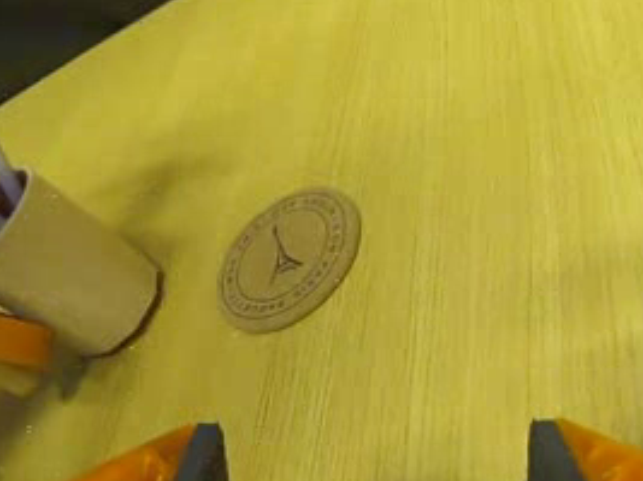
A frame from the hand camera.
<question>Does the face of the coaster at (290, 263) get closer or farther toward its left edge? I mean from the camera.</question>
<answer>farther</answer>
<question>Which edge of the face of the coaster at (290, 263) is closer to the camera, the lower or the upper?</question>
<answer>lower</answer>
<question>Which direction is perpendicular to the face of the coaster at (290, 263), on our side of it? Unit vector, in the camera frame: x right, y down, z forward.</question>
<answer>(-0.60, -0.51, -0.61)</answer>
